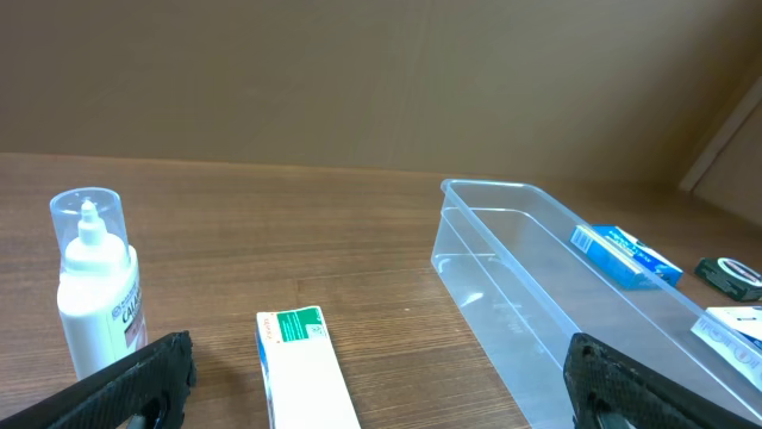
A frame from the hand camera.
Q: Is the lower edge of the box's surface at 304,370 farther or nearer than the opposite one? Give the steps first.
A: Normal (right, down, forward): [0.19, -0.85, -0.49]
Result: nearer
